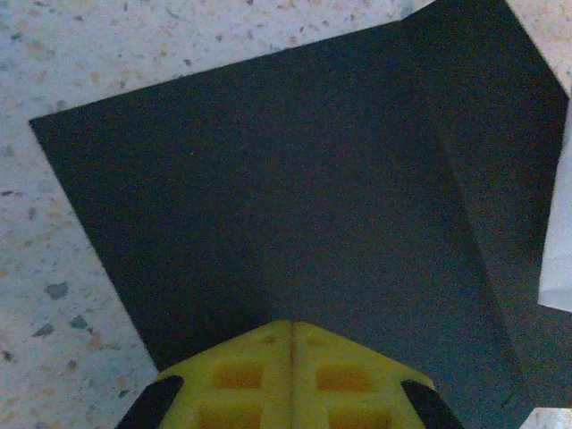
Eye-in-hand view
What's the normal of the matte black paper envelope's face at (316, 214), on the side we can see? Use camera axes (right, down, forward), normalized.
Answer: [0.43, -0.06, -0.90]
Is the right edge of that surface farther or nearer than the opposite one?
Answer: farther
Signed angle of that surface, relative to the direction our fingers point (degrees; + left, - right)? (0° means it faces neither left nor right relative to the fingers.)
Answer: -31
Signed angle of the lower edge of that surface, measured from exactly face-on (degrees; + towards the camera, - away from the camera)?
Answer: 4
